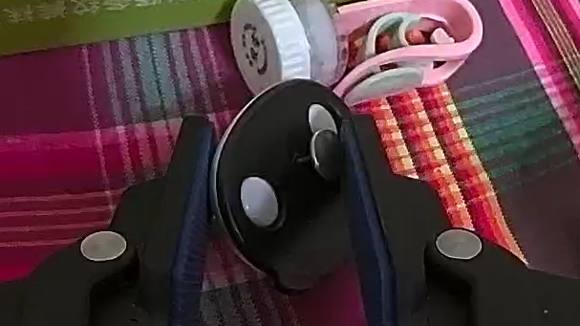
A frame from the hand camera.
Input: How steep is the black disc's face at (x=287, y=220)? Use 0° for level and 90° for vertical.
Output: 26°.
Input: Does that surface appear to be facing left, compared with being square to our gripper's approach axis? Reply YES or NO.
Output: NO
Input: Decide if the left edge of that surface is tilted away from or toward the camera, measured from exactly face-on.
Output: Toward.
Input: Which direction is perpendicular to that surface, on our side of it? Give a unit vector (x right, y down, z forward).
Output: (0.45, 0.04, -0.89)
